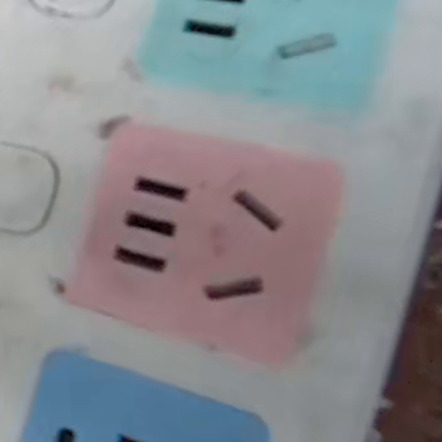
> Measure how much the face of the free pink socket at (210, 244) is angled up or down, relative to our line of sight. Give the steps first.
Normal (right, down, forward): (0.04, -0.17, -0.98)
Result: 9° up
